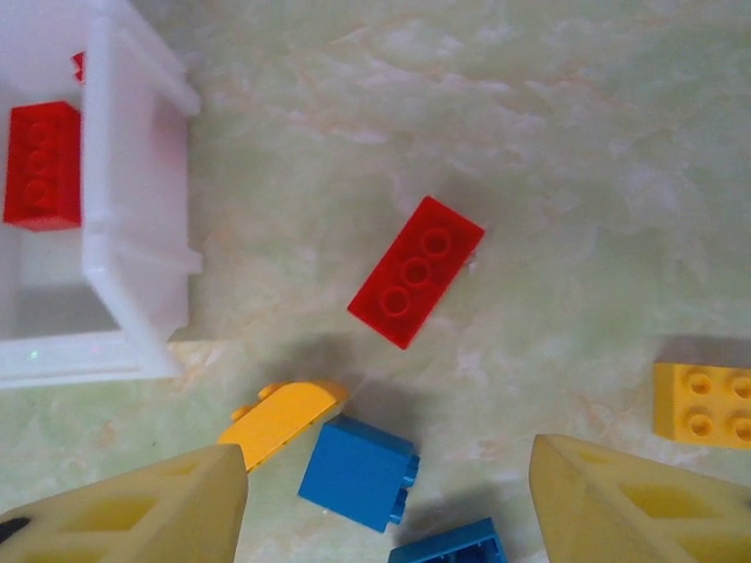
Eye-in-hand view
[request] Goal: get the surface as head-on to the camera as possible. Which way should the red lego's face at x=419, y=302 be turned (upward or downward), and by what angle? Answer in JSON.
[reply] {"turn": "down", "degrees": 9}
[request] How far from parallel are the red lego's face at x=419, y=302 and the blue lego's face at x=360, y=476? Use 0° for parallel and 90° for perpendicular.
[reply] 5 degrees
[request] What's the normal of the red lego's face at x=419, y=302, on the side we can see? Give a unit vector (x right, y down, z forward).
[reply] x=-0.20, y=-0.20, z=-0.96
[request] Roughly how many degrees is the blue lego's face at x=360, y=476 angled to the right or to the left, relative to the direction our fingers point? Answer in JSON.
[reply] {"direction": "left", "degrees": 7}
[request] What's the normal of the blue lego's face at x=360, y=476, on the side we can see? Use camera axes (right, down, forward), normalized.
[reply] x=-0.13, y=-0.15, z=-0.98
